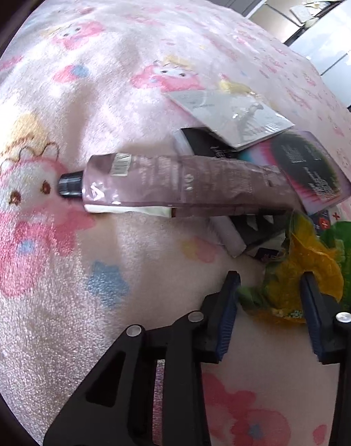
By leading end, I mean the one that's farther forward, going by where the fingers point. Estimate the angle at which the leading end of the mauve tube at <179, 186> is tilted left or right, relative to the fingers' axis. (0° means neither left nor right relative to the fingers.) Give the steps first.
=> Ends: right <303, 196>; left <58, 184>
Axis, left to right (right, down, forward): (0.99, 0.01, 0.10)
Fingers: (0.40, -0.26, 0.88)
Result: Right by 61°
